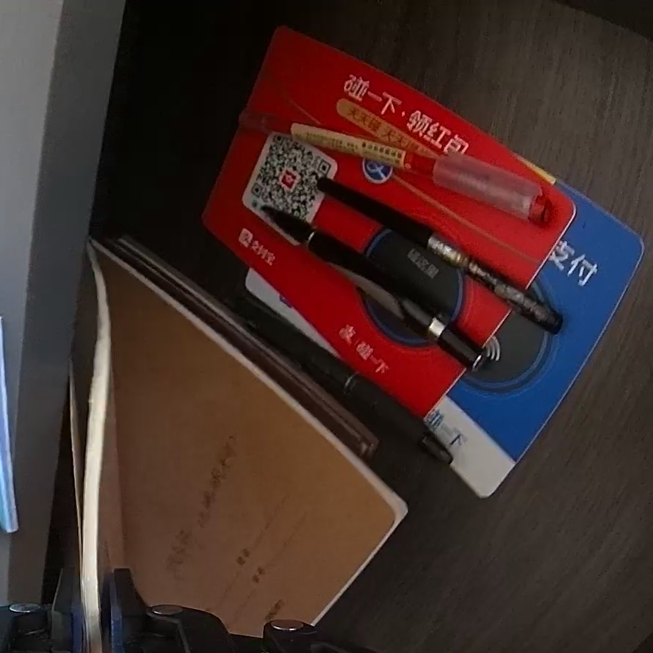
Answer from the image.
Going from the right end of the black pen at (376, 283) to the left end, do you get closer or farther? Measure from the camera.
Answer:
farther
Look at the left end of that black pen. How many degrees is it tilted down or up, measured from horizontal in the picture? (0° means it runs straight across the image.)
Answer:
37 degrees up
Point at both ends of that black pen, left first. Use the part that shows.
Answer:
(263, 207) and (481, 369)
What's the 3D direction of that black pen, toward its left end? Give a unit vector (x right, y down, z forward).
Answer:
x=-0.70, y=-0.56, z=0.43
